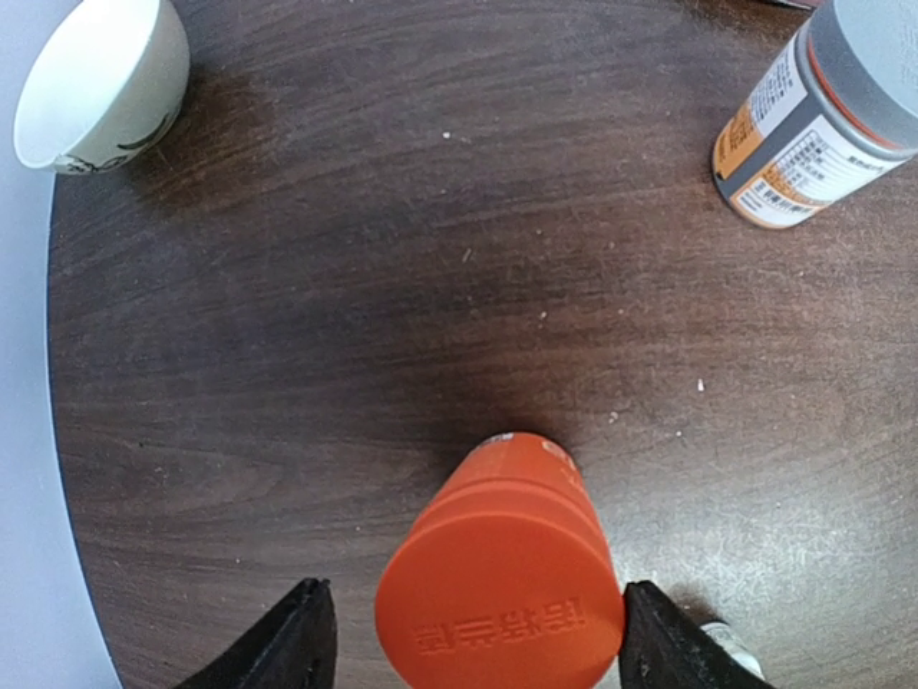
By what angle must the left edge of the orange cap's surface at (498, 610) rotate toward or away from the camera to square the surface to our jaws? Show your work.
Normal (right, down, forward): x=-0.14, y=-0.06, z=-0.99
Line between the fingertips: x=1.00, y=0.00, z=-0.04
Result: turn it 6° toward the camera
